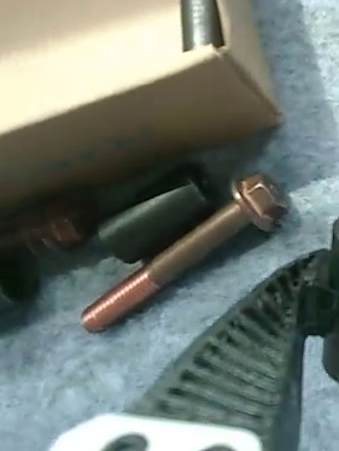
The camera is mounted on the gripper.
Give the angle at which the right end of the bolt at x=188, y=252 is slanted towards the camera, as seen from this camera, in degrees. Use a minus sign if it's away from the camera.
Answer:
27
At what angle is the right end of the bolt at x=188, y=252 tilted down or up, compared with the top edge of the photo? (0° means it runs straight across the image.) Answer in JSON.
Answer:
{"direction": "up", "degrees": 37}
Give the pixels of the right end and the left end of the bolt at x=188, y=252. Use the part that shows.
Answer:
x=277, y=184 and x=85, y=330
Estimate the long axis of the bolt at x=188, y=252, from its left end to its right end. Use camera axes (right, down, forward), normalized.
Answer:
(0.69, -0.57, -0.44)
